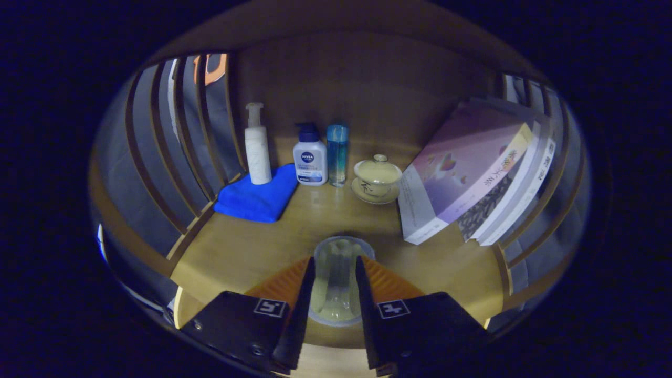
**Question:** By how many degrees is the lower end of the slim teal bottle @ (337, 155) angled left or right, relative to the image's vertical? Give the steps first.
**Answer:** Ends: lower (336, 186); upper (337, 124)
Result: left by 1°

